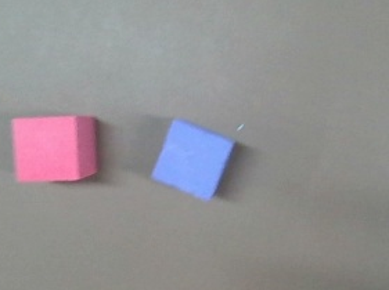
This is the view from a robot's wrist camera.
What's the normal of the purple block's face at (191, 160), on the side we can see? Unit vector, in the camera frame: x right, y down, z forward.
x=-0.14, y=0.00, z=-0.99
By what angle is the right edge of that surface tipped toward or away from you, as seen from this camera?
Toward me by 8°
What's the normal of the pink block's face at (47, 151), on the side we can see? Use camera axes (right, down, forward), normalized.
x=-0.12, y=0.03, z=-0.99
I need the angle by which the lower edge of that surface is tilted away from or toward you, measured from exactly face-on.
Away from me by 3°
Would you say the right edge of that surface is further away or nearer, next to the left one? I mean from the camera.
Nearer
